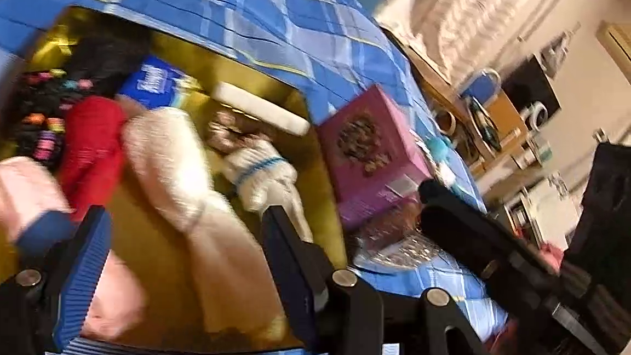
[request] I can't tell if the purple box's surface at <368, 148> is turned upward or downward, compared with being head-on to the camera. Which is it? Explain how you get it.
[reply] Normal (right, down, forward): [-0.60, -0.34, -0.72]
Result: Upward.
